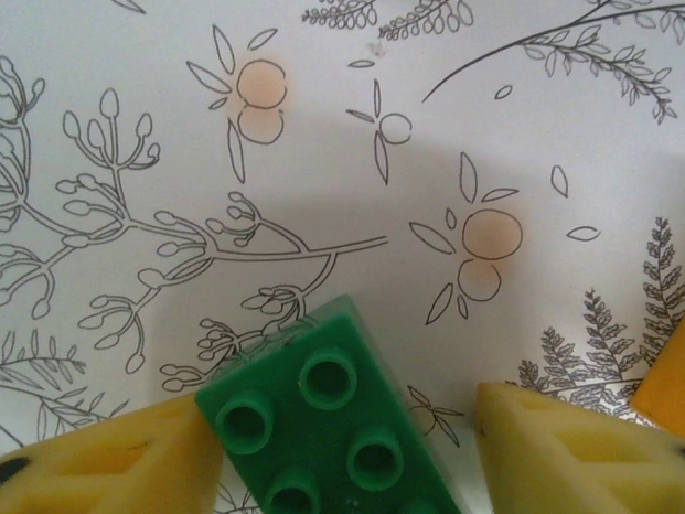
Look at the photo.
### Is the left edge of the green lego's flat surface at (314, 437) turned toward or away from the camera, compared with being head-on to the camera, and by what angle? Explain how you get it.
Normal (right, down, forward): (-0.02, 0.11, -0.99)
Result: away from the camera by 5°

